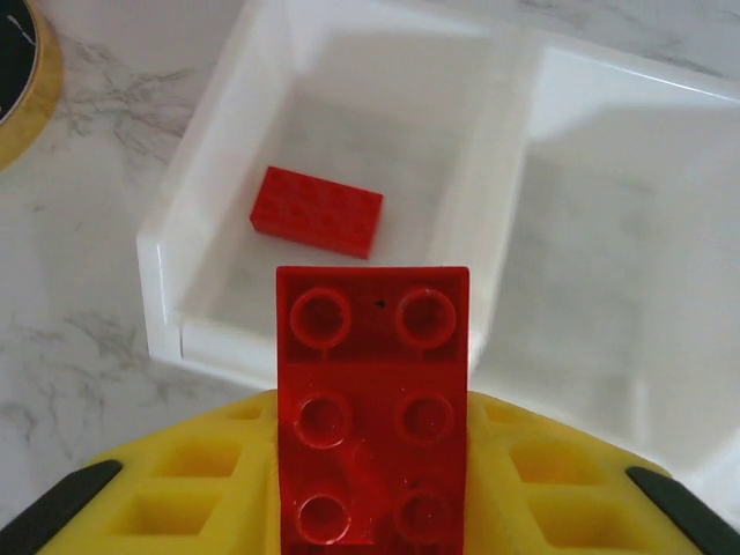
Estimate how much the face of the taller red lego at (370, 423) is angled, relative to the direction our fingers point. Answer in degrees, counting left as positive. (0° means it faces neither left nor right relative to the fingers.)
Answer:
1
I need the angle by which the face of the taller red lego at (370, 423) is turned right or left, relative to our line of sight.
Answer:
left by 2°
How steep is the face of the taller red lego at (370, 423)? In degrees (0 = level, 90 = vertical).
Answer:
15°
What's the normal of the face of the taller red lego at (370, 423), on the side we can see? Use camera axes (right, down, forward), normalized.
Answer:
(-0.03, -0.02, -1.00)
